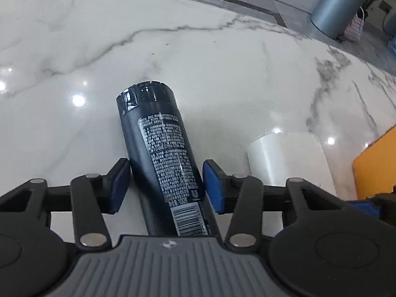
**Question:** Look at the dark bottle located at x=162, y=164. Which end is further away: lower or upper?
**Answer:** upper

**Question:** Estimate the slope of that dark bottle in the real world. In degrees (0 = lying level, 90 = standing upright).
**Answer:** 6 degrees

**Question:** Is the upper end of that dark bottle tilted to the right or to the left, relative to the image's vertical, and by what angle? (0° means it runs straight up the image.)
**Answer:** 15 degrees left

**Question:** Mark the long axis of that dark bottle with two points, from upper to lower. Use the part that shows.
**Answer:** x=141, y=82 and x=186, y=245

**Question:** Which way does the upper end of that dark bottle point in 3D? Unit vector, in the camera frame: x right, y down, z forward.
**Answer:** x=-0.30, y=-0.91, z=0.27

